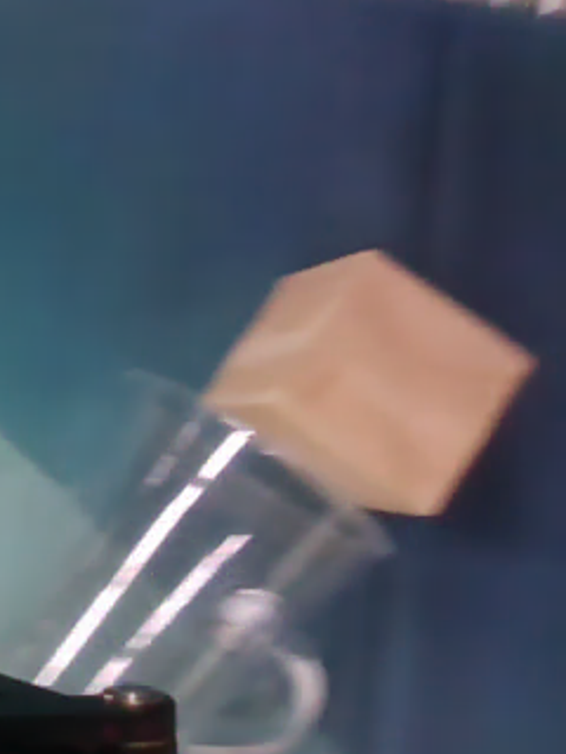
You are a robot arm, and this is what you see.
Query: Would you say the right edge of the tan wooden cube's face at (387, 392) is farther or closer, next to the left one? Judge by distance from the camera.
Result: farther
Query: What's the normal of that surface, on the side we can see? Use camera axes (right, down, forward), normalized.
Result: [0.37, -0.07, -0.93]
